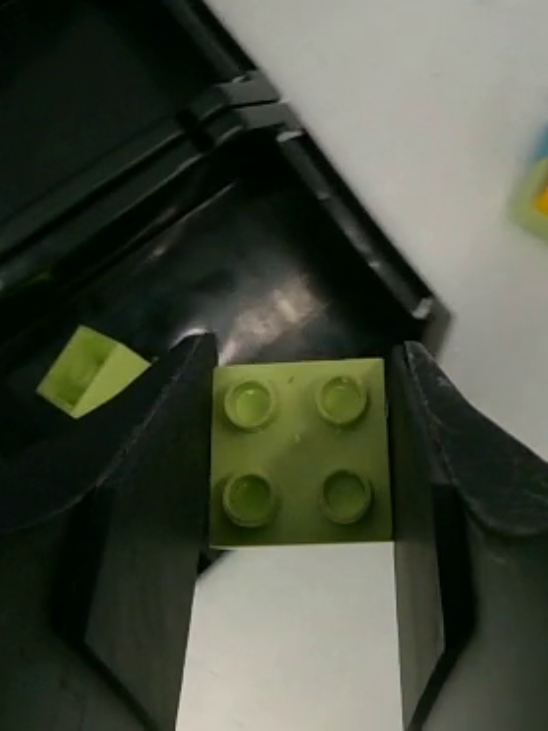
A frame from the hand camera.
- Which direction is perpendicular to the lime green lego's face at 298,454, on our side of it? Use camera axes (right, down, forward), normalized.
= x=-0.07, y=-0.14, z=-0.99
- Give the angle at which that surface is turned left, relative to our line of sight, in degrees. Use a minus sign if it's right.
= 2
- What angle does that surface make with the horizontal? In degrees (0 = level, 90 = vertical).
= 17°
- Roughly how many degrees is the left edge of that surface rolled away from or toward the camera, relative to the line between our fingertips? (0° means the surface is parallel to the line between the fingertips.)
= 0°
